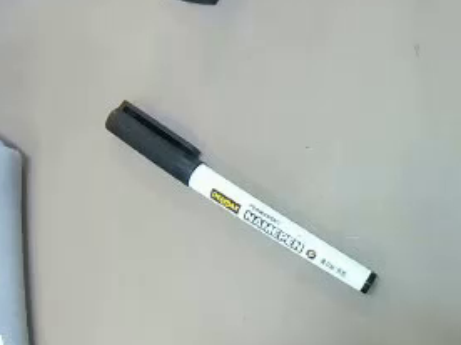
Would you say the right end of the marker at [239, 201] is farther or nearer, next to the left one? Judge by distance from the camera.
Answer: Nearer
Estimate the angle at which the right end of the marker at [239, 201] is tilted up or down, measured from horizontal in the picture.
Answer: Down by 34°
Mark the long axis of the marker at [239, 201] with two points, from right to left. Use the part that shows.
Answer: [370, 287] and [111, 111]
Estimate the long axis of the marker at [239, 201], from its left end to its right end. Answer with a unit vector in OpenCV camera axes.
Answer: x=0.81, y=0.54, z=-0.25
